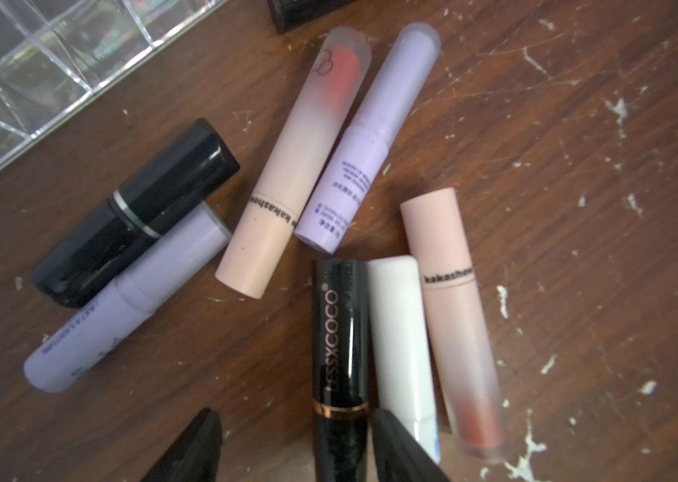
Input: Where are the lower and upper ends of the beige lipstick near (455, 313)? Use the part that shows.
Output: (484, 461) and (429, 192)
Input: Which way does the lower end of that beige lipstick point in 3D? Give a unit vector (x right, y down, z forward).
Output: [0.24, 0.97, 0.02]
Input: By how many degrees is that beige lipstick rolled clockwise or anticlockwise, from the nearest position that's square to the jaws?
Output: 15° anticlockwise
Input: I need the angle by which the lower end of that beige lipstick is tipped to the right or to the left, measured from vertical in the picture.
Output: 12° to the right
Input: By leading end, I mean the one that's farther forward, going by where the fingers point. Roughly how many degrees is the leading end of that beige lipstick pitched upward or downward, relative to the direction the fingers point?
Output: 66° upward
